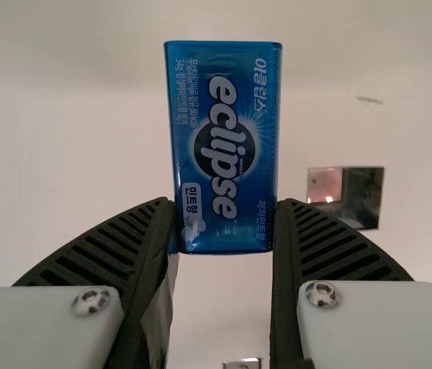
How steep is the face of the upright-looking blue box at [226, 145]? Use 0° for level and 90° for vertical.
6°.

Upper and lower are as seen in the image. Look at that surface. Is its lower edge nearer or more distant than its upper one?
More distant.

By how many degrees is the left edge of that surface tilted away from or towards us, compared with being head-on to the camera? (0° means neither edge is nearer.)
Away by 1°.

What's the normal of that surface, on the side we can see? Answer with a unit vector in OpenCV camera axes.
[-0.05, 0.27, -0.96]

